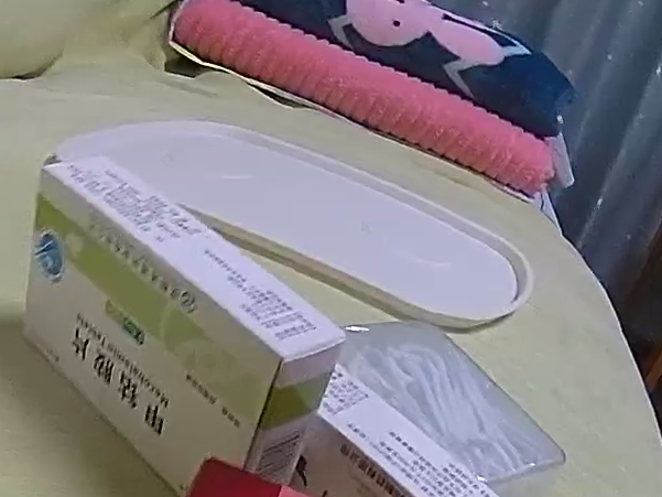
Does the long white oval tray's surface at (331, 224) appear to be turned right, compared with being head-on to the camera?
yes
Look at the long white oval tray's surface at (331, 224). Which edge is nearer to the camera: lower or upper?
the lower edge
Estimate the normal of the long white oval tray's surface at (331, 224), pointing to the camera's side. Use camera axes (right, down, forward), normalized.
(0.33, -0.89, -0.32)
